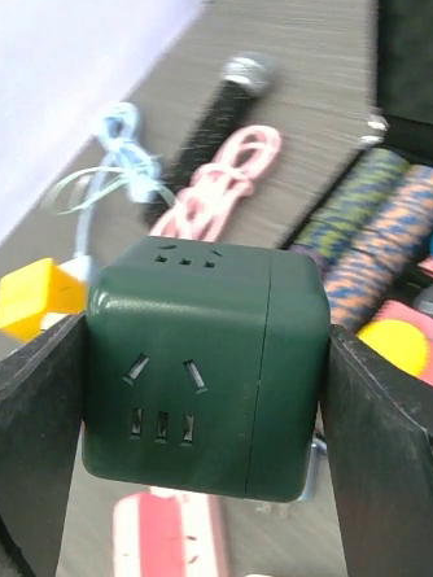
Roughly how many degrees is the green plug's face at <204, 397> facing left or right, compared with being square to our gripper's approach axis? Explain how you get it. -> Normal (right, down, forward): x=-0.10, y=0.19, z=-0.98
Fingers: x=0.00, y=-0.80, z=0.61
Result: 8° left
